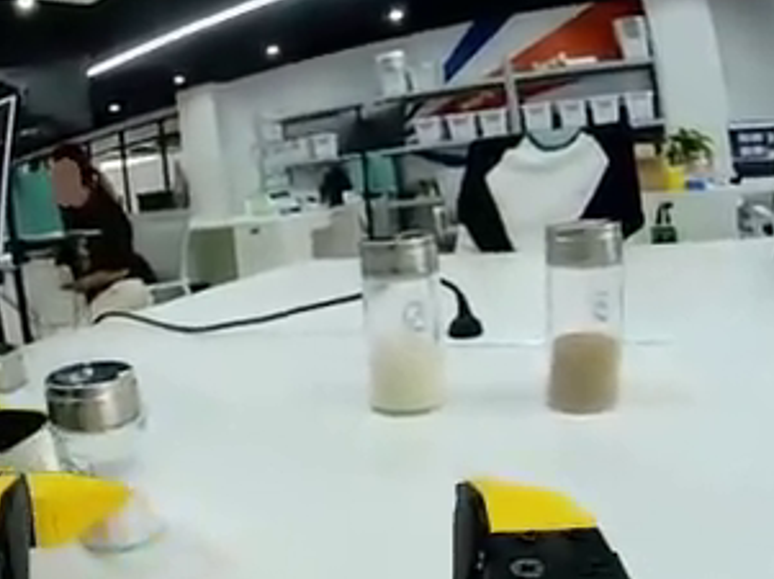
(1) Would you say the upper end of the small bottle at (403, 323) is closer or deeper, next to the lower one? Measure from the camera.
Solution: closer
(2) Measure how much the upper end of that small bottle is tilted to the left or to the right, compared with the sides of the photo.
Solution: 4 degrees left
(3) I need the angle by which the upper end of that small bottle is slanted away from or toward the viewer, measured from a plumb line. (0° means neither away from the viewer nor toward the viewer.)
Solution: 0 degrees
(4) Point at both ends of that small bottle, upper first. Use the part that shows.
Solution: (396, 235) and (407, 412)
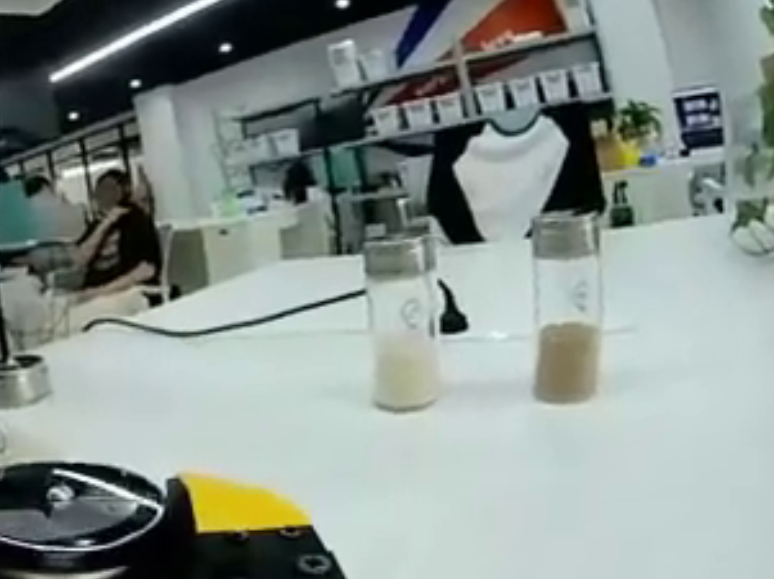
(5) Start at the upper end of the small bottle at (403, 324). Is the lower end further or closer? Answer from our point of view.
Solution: further
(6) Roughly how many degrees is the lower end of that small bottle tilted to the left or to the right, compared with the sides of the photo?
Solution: 5 degrees right
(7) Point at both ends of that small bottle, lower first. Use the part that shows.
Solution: (407, 410) and (393, 237)
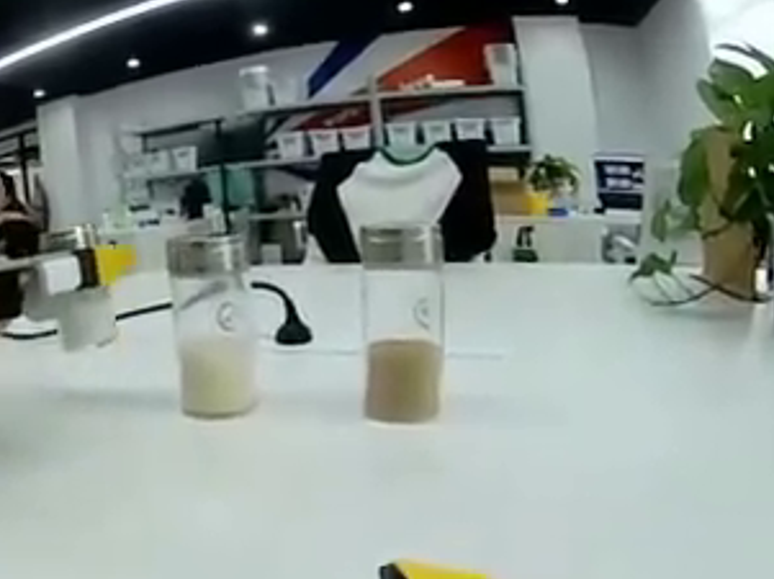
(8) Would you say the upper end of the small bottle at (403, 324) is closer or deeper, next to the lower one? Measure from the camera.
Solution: closer
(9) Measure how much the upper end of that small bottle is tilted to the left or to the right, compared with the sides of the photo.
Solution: 0 degrees
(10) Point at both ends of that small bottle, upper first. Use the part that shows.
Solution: (401, 225) and (400, 423)
